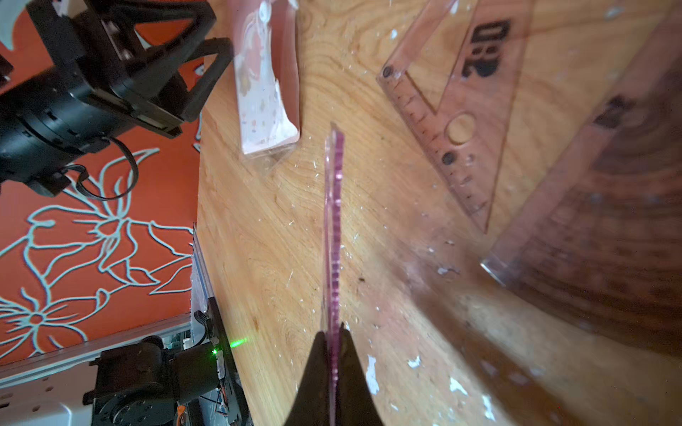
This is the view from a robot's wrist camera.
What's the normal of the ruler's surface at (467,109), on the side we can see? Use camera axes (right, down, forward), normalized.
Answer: (-0.76, 0.06, -0.64)
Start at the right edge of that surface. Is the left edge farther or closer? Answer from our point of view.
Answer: Farther
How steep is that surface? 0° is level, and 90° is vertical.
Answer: 0°
